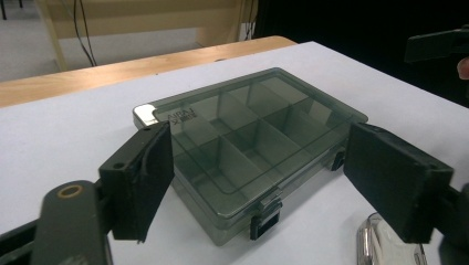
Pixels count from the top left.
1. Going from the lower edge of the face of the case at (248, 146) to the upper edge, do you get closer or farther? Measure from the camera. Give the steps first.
Normal (right, down, forward): (0.11, -0.77, -0.63)
Result: farther
